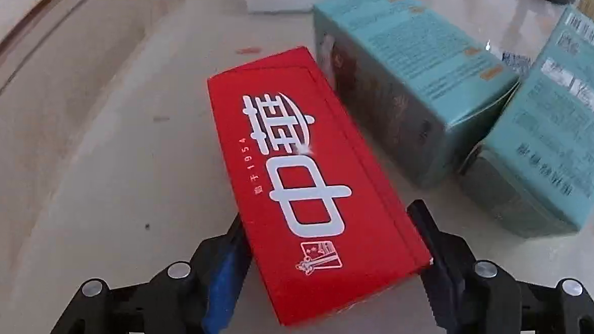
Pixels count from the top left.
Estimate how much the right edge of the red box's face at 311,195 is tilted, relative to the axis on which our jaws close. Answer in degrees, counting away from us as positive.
1
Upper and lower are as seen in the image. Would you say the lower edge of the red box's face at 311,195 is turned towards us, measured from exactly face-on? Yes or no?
yes
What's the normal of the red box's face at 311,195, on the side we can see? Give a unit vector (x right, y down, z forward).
(-0.07, -0.49, -0.87)
